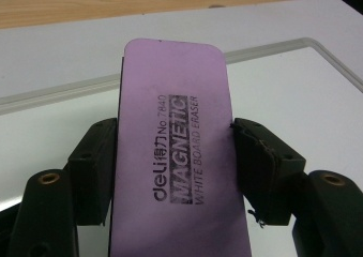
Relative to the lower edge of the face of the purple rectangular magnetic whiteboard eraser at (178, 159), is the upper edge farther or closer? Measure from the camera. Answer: Farther
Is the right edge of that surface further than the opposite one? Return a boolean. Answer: True
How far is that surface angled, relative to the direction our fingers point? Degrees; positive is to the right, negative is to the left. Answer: 9
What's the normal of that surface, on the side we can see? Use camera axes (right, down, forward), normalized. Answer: x=0.23, y=-0.40, z=-0.89
